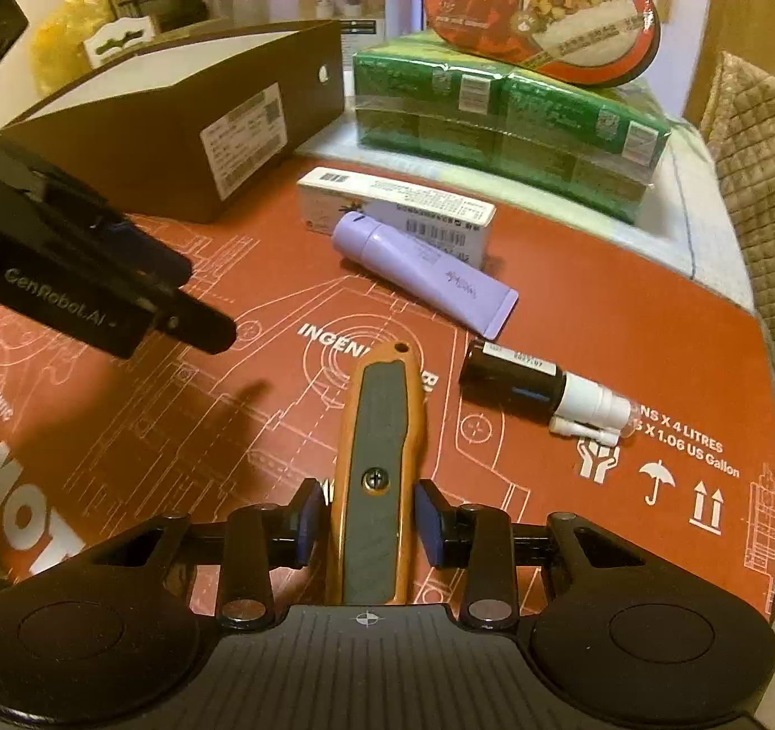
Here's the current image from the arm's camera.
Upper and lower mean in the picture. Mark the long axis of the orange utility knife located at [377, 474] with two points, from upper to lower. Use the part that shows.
[390, 340] and [363, 607]
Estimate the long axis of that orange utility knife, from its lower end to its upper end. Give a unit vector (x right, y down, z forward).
x=0.07, y=-0.78, z=0.62
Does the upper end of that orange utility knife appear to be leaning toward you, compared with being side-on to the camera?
no
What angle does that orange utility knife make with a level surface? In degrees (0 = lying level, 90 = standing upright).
2 degrees
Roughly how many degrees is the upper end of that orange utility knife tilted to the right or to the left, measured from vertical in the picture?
6 degrees right
